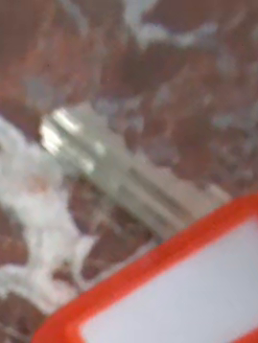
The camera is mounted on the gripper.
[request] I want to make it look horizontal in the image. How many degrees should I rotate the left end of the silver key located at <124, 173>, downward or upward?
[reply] turn it 36° downward
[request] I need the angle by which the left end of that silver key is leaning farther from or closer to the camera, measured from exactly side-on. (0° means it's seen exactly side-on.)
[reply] 5° closer to the camera
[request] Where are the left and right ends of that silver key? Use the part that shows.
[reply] <44, 116> and <205, 231>
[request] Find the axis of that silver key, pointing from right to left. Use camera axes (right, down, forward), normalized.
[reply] [-0.81, -0.57, -0.09]
